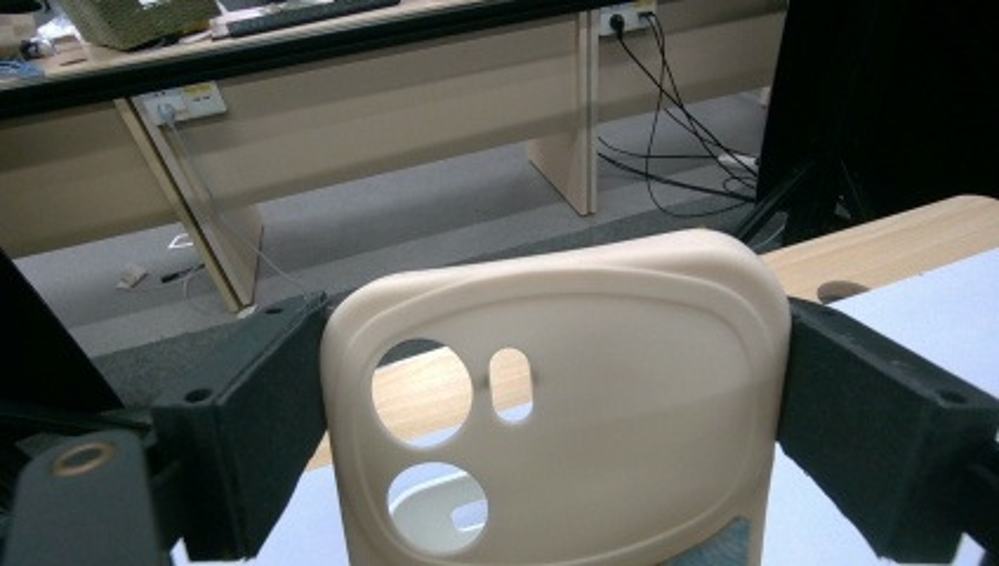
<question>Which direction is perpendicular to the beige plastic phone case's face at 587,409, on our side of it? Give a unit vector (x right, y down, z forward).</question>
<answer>(0.02, 0.24, -0.97)</answer>
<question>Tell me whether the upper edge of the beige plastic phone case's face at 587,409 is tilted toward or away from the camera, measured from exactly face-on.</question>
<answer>Toward</answer>
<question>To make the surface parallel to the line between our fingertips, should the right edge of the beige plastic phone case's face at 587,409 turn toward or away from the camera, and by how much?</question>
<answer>Turn it 1° toward the camera</answer>
